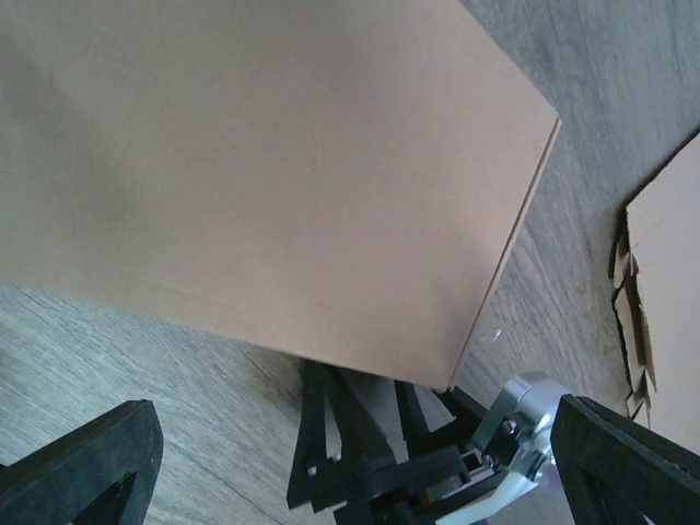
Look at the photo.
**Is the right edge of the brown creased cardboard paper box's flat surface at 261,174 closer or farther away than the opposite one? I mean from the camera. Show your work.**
Normal (right, down, forward): (0.54, 0.22, -0.81)
Result: farther away

